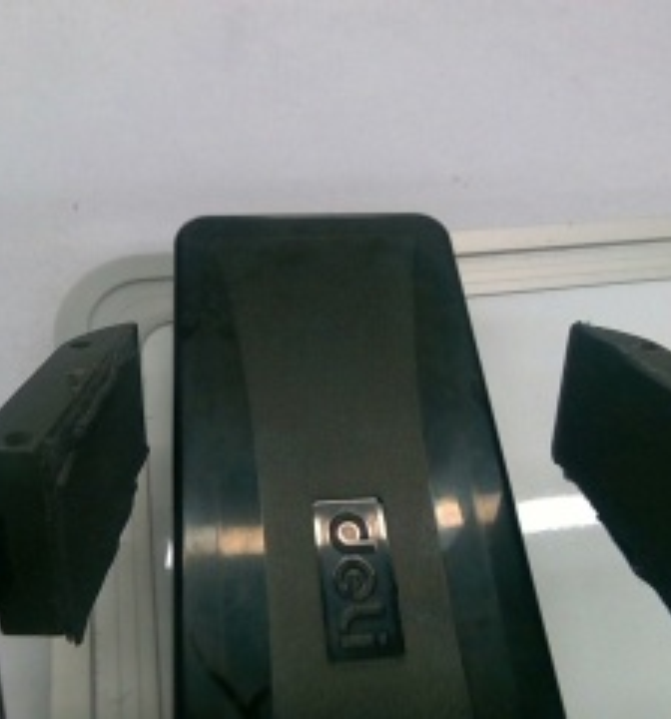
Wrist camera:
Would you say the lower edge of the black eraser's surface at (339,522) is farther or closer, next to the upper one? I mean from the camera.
closer

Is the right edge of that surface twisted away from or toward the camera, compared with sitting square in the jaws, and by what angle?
away by 3°

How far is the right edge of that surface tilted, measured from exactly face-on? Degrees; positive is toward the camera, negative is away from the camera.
-8

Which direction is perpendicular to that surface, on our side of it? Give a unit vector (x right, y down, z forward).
(0.13, -0.45, -0.88)

